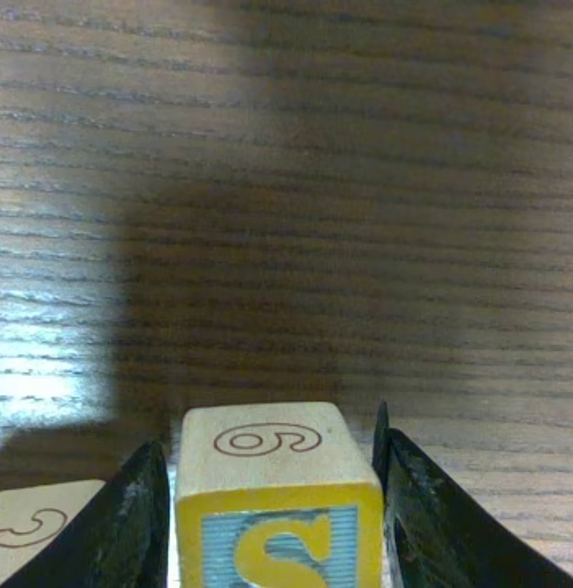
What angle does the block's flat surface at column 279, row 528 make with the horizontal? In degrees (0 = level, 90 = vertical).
6°
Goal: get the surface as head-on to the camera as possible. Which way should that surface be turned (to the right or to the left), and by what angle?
Turn it 7° left
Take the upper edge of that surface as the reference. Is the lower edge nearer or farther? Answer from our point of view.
Farther
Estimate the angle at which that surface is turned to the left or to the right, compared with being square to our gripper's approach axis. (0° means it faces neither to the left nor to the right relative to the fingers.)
5° right
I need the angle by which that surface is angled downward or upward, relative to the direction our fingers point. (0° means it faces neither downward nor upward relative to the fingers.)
21° up
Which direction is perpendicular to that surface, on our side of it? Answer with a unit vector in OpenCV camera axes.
(0.12, 0.07, -0.99)
